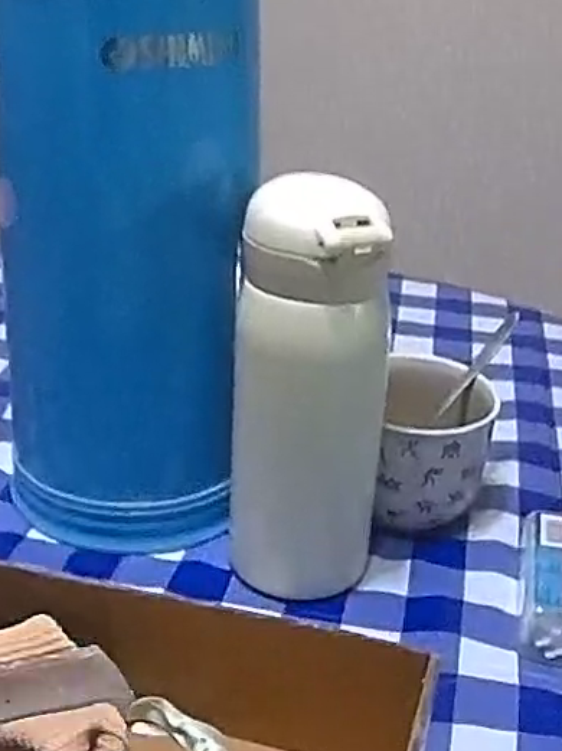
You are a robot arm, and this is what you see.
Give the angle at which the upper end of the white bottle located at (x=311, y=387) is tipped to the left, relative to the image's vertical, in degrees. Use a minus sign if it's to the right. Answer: -4
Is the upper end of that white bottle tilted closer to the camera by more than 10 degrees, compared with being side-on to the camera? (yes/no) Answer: yes
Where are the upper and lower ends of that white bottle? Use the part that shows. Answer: (x=322, y=174) and (x=294, y=600)
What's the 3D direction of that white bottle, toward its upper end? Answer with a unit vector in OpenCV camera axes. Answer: (0.05, -0.90, -0.44)
